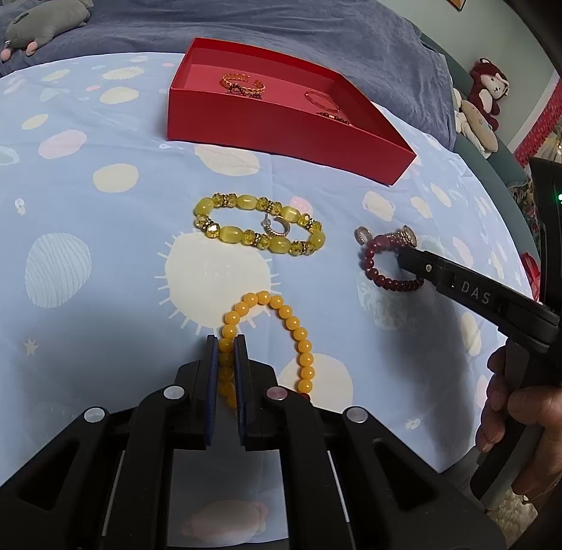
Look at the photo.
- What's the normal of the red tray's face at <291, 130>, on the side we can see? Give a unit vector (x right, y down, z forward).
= [0.11, 0.90, -0.42]
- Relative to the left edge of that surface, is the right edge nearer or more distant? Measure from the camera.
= More distant.
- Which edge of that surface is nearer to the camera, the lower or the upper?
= The upper edge.
